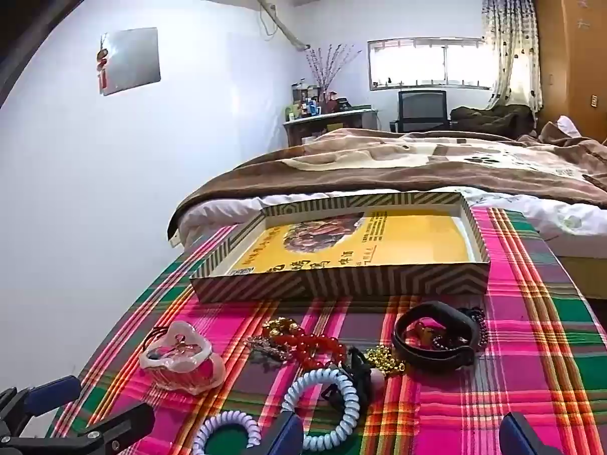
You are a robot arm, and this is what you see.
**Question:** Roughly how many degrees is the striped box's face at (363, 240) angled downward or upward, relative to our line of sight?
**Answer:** 67° upward.

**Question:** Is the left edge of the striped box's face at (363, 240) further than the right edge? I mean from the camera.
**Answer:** Yes.

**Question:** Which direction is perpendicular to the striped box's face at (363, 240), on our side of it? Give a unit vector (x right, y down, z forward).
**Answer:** (-0.20, -0.93, -0.32)

